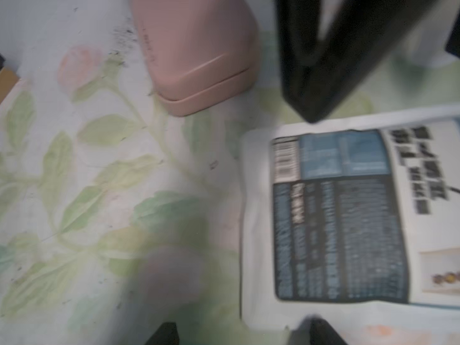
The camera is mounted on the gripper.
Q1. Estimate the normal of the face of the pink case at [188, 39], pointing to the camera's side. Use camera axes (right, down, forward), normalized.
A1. [-0.23, -0.36, -0.90]

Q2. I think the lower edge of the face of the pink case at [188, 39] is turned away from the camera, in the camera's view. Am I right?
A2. Nope

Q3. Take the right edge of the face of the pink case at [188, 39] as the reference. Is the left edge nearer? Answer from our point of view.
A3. Nope

